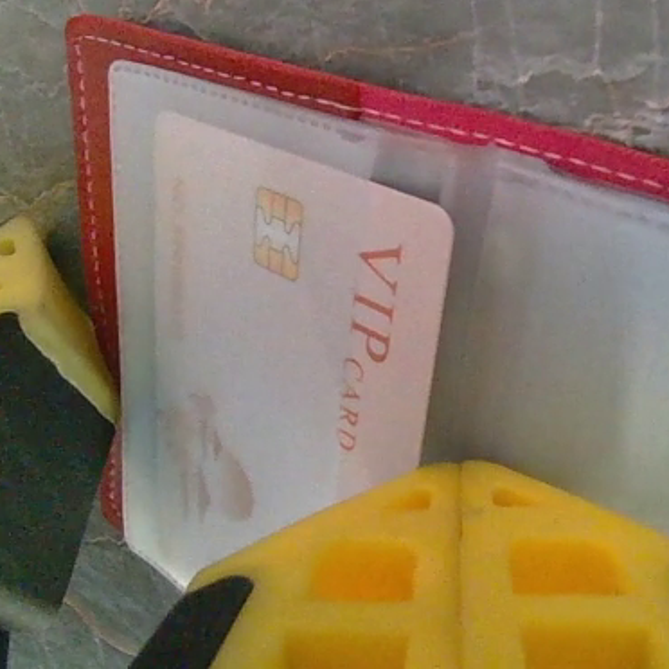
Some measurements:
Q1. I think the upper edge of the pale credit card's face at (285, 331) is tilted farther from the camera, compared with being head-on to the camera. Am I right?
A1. No.

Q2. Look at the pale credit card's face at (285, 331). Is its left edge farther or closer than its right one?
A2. Farther.

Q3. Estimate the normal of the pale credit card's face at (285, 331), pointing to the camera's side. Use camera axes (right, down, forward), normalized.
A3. (-0.63, 0.34, -0.70)

